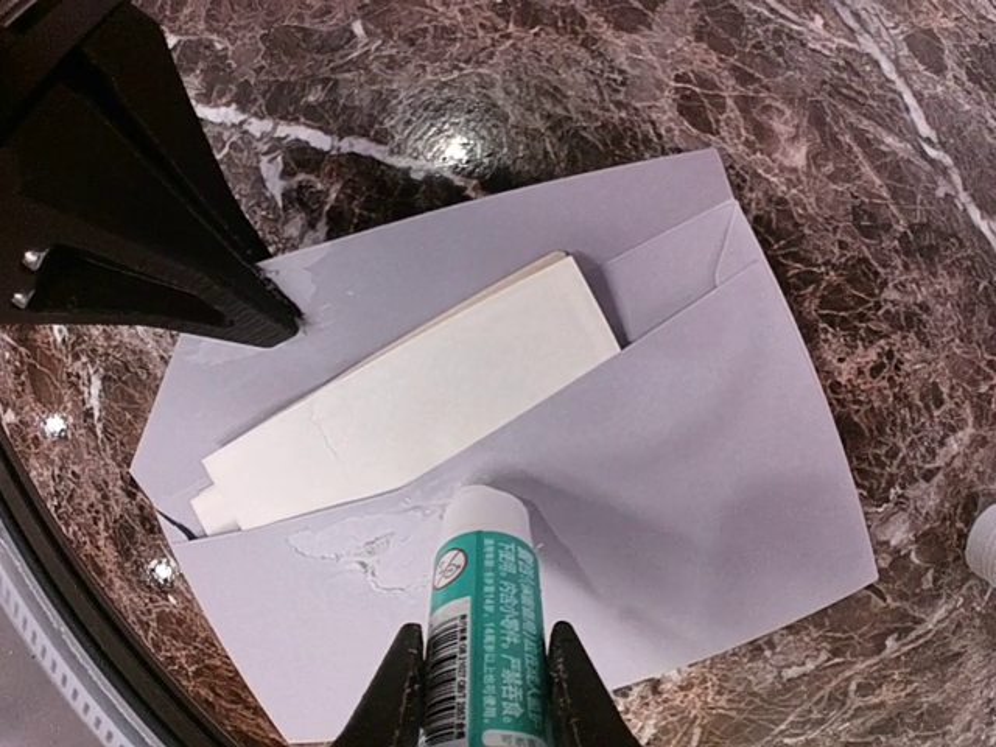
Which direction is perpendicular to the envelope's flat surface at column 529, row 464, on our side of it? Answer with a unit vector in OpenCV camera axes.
x=-0.17, y=0.11, z=-0.98

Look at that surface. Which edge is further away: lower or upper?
The lower edge.

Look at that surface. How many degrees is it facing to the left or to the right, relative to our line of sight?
7 deg to the left.

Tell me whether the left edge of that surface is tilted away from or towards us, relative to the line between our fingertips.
Away from us.

